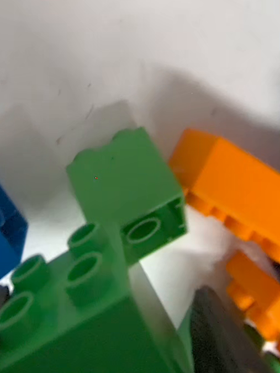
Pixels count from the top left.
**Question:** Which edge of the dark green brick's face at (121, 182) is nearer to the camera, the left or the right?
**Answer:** right

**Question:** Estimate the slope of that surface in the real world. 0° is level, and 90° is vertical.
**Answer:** 51°

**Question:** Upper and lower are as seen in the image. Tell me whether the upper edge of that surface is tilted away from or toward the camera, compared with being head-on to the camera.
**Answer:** away

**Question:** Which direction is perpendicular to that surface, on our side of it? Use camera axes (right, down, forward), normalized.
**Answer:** x=-0.20, y=-0.51, z=-0.83

